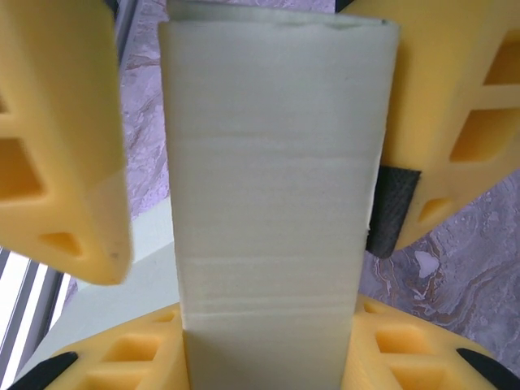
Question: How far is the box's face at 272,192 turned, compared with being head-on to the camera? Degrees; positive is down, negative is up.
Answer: 21

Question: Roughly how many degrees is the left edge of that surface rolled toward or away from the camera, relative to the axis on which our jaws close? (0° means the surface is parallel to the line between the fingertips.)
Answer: 3 degrees toward the camera

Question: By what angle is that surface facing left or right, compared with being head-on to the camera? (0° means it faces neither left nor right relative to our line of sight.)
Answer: 6 degrees right

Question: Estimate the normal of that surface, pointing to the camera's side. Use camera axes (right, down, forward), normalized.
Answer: (0.06, 0.37, -0.93)

